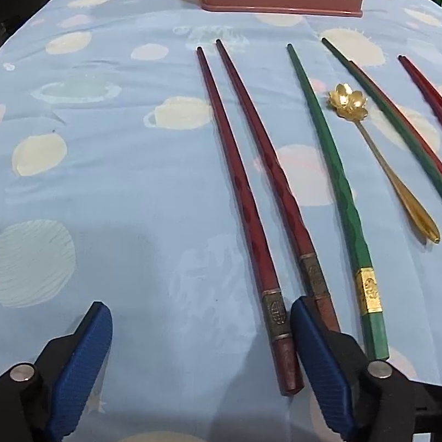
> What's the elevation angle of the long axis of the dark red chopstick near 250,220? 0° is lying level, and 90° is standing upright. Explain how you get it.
Ends: upper 198,47; lower 293,394
Axis, lower to upper (right, down, forward): [-0.18, -0.81, 0.55]
Up: [0.02, -0.56, -0.83]
Result: 0°.
